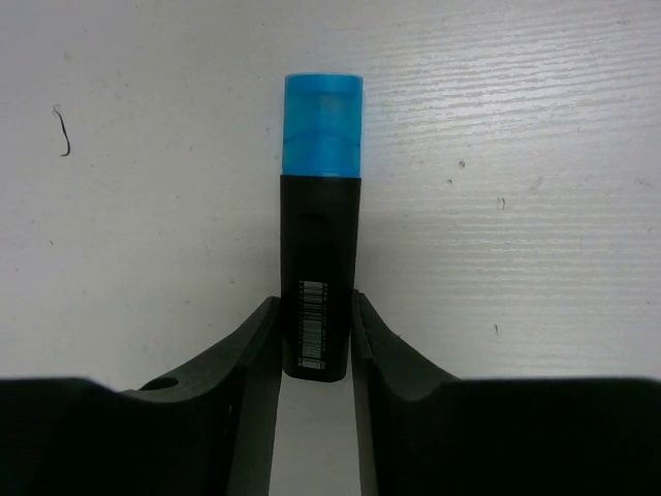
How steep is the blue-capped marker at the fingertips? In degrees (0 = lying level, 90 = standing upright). 0°.
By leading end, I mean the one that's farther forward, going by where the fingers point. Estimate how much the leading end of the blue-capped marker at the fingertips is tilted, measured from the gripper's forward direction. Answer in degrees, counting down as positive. -49
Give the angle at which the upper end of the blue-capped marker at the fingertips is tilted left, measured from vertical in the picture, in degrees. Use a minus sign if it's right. -2
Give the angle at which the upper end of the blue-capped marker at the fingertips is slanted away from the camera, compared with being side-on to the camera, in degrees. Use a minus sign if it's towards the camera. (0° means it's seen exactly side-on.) -8
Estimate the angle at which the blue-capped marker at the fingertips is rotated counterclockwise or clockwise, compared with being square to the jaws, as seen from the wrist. Clockwise by 4°.
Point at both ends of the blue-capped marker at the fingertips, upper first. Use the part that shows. column 325, row 73 and column 313, row 380
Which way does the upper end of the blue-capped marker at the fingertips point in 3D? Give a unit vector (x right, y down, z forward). (0.05, -0.99, -0.16)
